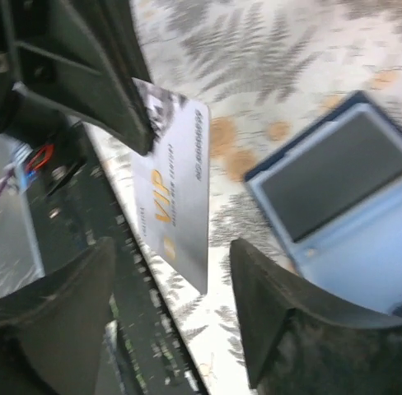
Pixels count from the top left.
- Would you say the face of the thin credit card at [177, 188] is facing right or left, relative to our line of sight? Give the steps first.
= Normal (right, down, forward): x=-0.73, y=0.36, z=-0.58
Result: Left
